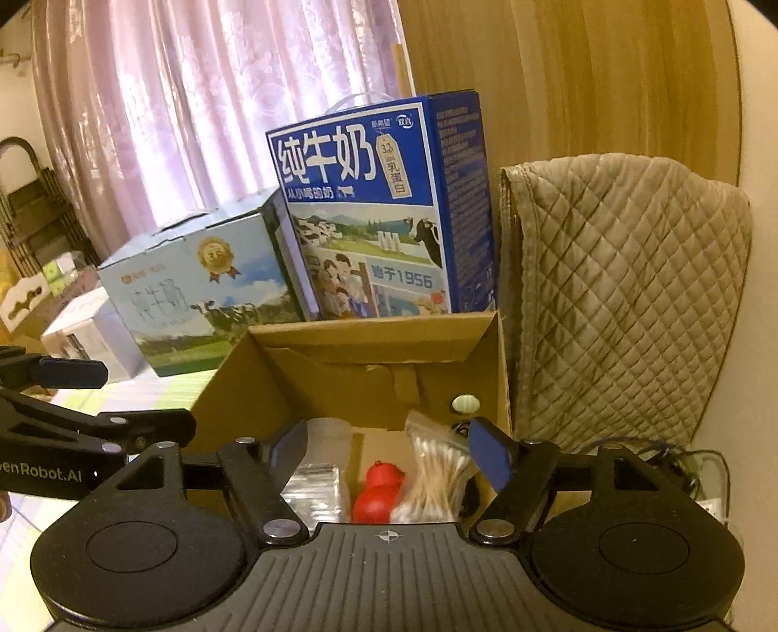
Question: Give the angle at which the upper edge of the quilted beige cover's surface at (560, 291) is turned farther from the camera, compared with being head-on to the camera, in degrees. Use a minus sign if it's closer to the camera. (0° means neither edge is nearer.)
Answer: -23

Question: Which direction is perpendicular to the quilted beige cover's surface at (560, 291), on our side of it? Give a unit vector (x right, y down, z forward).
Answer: (-0.07, 0.43, -0.90)

